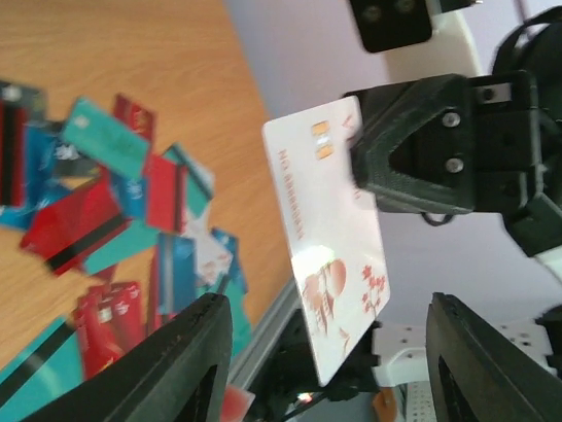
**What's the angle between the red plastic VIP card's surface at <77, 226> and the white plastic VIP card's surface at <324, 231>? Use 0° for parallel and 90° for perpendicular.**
18°

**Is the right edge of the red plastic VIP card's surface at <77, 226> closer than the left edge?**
no

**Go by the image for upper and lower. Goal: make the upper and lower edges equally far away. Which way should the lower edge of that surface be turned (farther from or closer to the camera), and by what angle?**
turn it 13° farther from the camera

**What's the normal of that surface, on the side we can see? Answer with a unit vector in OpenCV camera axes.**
(0.84, -0.22, -0.49)

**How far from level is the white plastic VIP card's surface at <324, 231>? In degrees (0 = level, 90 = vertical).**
18°

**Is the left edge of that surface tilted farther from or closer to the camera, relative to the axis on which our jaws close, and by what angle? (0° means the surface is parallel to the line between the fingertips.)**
56° closer

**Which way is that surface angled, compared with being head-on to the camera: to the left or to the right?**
right

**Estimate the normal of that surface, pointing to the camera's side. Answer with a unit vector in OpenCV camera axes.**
(0.76, 0.04, -0.65)

